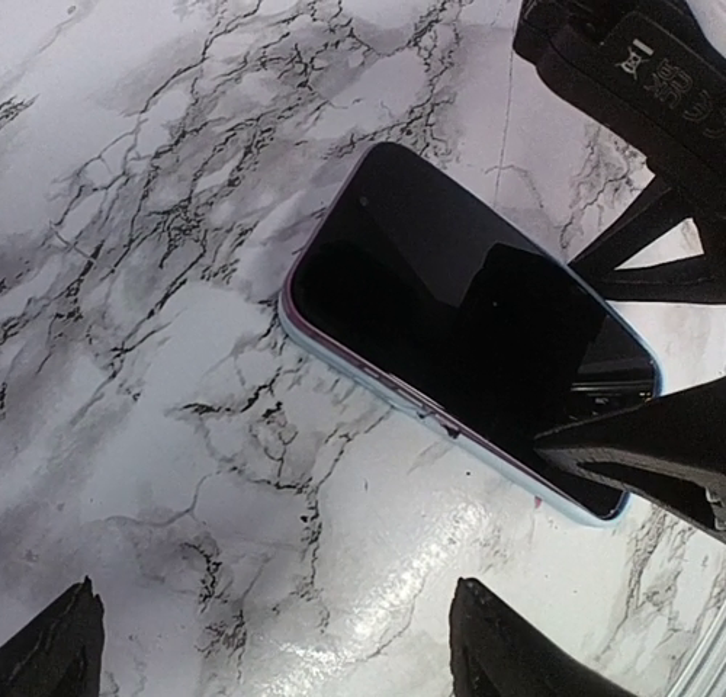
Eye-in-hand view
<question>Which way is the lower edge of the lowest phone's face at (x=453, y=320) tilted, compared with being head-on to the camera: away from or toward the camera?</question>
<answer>toward the camera</answer>
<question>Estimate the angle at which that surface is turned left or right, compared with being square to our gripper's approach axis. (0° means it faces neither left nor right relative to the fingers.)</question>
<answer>right by 11°</answer>
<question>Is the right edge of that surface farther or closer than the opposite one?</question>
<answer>farther</answer>
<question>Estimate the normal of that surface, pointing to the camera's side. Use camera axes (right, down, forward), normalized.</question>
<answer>x=0.33, y=-0.17, z=-0.93</answer>
